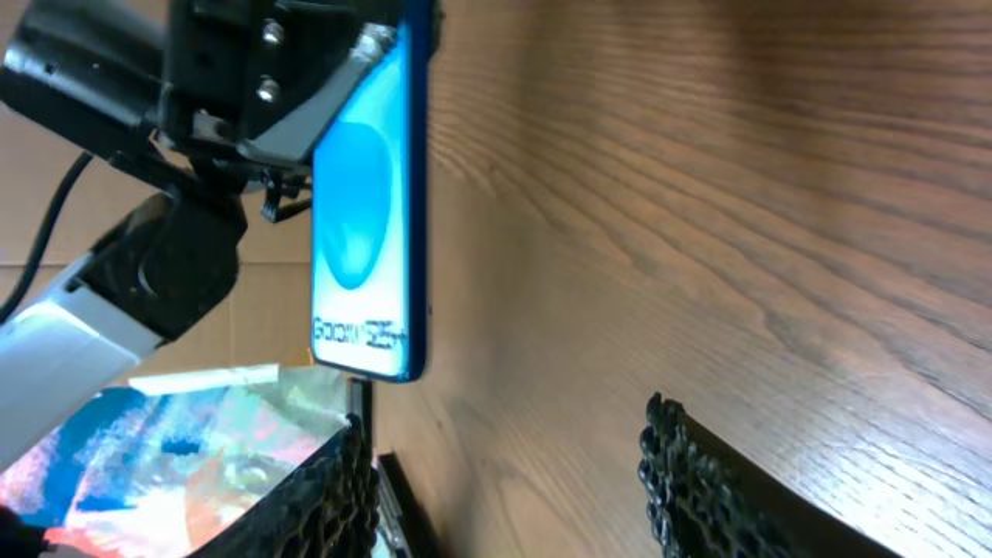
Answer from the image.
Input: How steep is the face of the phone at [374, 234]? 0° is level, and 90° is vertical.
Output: 12°
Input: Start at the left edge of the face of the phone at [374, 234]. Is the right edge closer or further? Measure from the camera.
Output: closer
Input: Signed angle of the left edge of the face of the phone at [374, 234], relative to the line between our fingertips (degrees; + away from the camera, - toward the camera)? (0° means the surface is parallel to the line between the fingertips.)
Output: 48
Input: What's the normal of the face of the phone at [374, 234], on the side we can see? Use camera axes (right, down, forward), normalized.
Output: x=-0.74, y=0.01, z=-0.67
